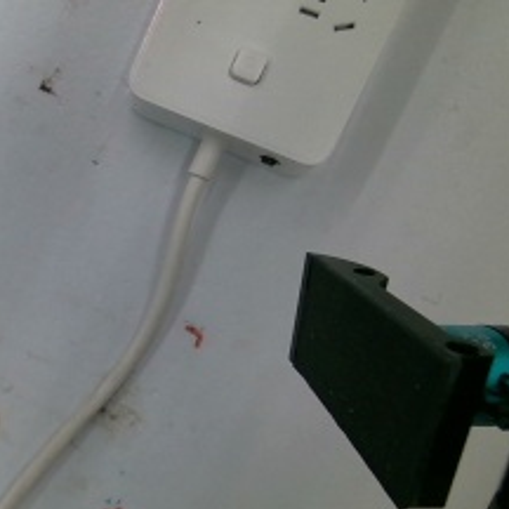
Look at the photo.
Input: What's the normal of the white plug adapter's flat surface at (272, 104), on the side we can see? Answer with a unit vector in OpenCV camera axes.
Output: [0.18, 0.00, -0.98]
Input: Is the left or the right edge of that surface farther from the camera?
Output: Right
